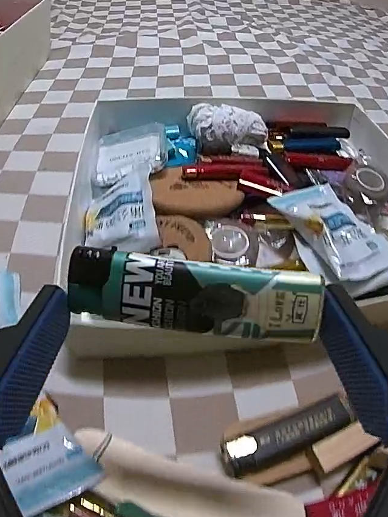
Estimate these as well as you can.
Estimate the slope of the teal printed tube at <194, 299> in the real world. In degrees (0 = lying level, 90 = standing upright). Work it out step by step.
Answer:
Ends: left <67, 277>; right <322, 312>
Axis, right to left (right, down, forward): x=-0.99, y=-0.13, z=0.07
Up: x=0.07, y=-0.60, z=-0.79
Result: 2°
